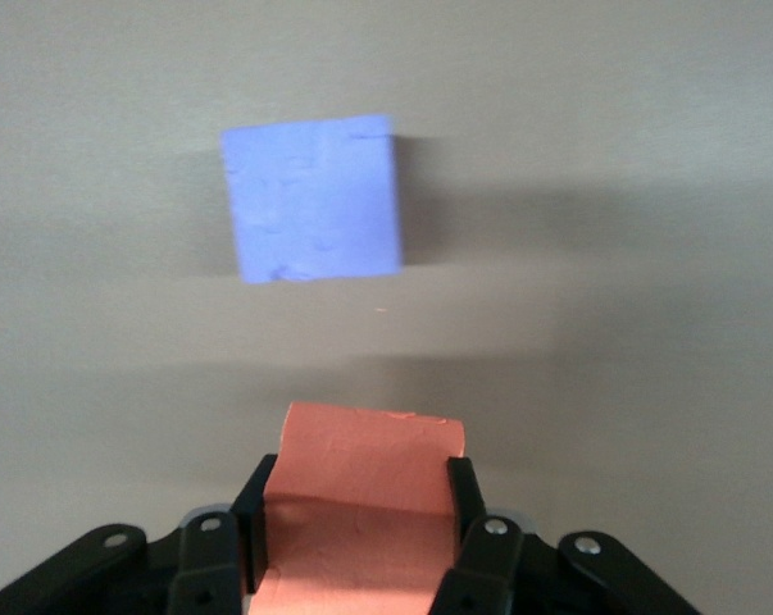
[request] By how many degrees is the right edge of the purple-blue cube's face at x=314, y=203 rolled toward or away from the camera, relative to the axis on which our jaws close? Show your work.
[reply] Normal (right, down, forward): [0.01, 0.21, -0.98]
Line between the fingertips: [1.00, -0.02, -0.03]
Result: away by 2°
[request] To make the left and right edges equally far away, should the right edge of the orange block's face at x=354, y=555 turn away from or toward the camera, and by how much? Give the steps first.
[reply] Normal (right, down, forward): [-0.04, 0.02, -1.00]
Result: turn it away from the camera by 6°
